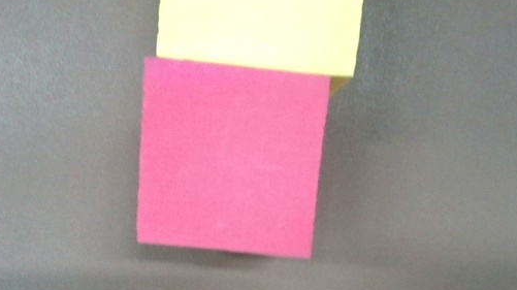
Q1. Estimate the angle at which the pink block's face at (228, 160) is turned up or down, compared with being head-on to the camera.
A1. up by 4 degrees

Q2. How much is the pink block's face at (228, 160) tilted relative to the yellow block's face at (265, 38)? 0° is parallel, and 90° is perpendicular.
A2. 2 degrees

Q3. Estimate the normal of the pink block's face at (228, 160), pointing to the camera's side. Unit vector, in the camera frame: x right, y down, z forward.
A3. x=0.01, y=-0.11, z=-0.99

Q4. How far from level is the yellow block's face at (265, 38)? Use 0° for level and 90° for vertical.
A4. 1 degree

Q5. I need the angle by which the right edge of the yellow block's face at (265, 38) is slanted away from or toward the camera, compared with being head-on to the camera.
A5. away by 1 degree

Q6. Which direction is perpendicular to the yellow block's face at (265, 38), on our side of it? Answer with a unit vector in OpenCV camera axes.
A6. x=0.00, y=-0.07, z=-1.00

